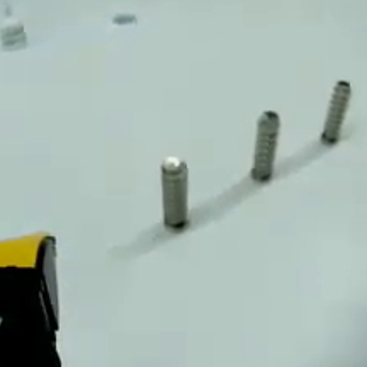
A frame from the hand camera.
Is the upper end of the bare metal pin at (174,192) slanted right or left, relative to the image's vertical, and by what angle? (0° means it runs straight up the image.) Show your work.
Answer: Ends: upper (174,157); lower (175,228)
Result: Left by 1 degree.
